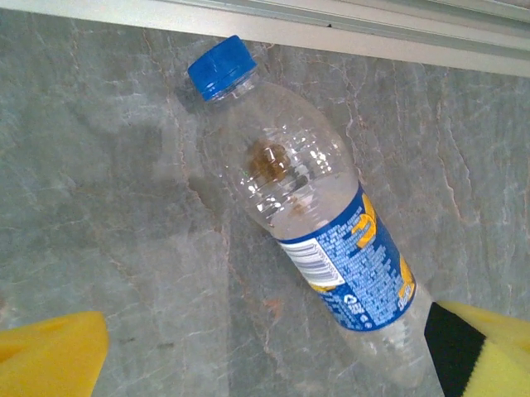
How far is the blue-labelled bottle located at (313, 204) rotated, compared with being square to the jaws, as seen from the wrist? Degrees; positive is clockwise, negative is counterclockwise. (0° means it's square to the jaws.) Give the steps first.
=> Ends: upper (207, 52); lower (431, 376)
Axis, lower to upper (right, down, forward): [-0.57, -0.79, -0.21]
Fingers: [0.00, -0.43, 0.90]
Result: -34
